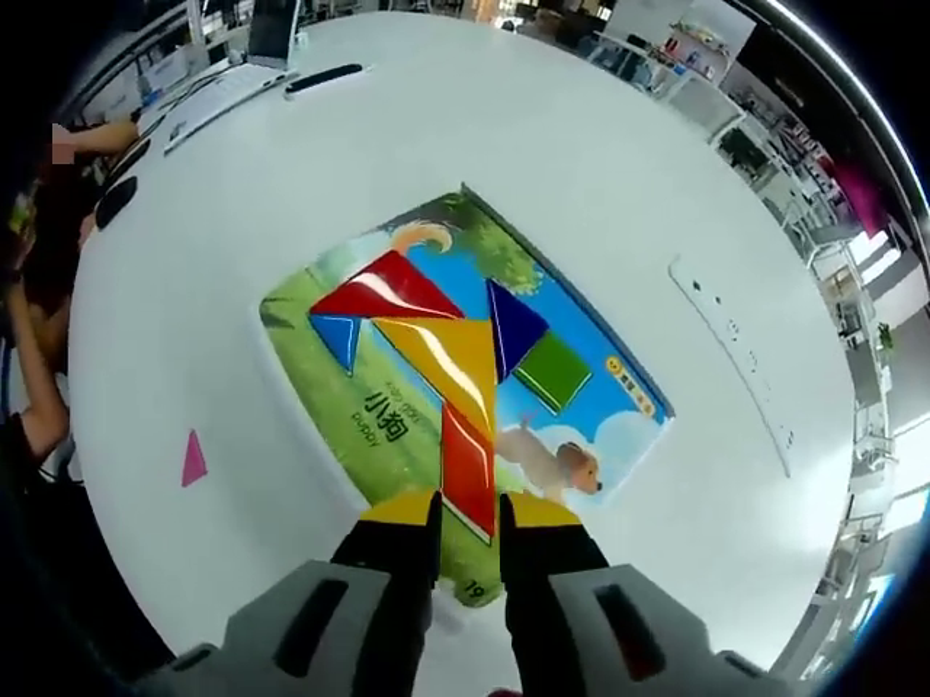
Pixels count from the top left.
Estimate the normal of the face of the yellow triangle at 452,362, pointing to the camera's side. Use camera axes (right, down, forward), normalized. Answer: (0.10, -0.35, -0.93)
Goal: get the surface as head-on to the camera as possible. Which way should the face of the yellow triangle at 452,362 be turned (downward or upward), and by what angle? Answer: turn it down by 18 deg
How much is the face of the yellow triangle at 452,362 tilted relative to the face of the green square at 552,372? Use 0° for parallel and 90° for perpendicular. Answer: 1 deg
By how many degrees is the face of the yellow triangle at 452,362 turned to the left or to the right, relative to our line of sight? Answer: right by 4 deg
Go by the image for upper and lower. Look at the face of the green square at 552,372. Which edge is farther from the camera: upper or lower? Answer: upper
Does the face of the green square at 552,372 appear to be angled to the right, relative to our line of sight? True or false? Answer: true
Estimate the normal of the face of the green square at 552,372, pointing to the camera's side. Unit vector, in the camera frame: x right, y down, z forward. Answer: (0.10, -0.34, -0.93)
